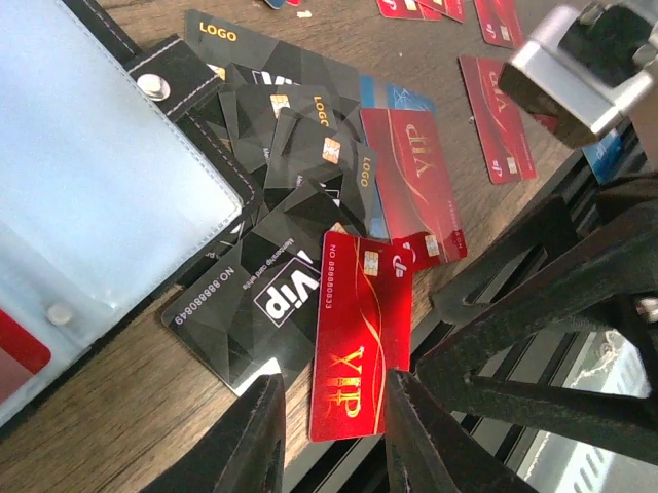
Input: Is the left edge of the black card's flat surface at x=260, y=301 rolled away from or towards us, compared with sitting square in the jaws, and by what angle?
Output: towards by 33 degrees
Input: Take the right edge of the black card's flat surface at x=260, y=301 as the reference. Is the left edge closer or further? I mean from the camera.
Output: closer
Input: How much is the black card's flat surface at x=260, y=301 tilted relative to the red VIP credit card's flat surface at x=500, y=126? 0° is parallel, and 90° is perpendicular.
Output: 1 degree
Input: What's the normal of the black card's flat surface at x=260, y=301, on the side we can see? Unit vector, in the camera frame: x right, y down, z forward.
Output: (0.54, -0.16, -0.83)
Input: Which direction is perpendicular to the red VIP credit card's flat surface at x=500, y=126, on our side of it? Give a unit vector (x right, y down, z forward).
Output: (0.53, -0.17, -0.83)
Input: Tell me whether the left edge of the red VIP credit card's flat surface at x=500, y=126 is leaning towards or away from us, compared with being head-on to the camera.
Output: towards
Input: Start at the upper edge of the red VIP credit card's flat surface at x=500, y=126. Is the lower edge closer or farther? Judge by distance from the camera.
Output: closer
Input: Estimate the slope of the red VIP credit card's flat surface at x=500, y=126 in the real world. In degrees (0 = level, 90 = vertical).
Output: 1 degree
